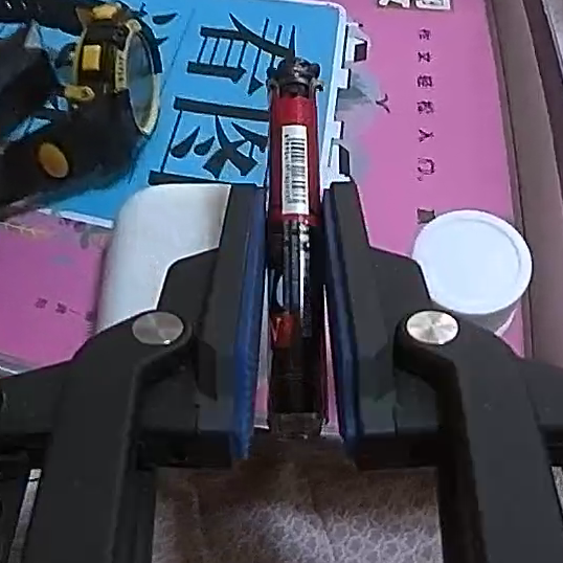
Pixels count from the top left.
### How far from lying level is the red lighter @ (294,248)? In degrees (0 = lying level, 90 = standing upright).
8°

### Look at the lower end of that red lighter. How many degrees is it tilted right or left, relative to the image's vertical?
0°

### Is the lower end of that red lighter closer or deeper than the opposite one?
closer

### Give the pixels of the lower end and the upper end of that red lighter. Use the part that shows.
(293,437) and (296,57)

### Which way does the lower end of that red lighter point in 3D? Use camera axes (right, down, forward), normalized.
(-0.02, 0.96, -0.28)

